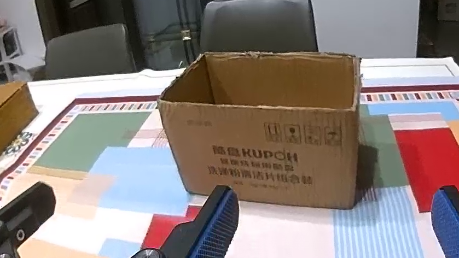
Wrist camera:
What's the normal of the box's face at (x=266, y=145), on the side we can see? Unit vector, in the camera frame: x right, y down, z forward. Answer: (-0.35, 0.58, -0.73)
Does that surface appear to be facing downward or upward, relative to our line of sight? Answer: down
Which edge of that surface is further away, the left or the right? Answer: left
